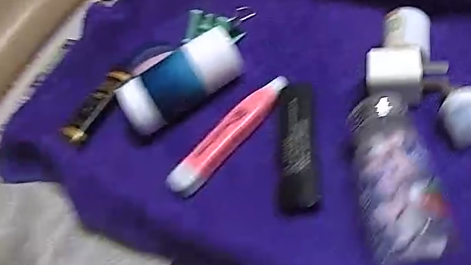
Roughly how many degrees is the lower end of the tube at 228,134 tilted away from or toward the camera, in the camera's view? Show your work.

Ends: lower 174,192; upper 285,77
Axis, upper to lower (right, down, forward): (-0.68, 0.69, -0.24)
Result: Toward by 14°

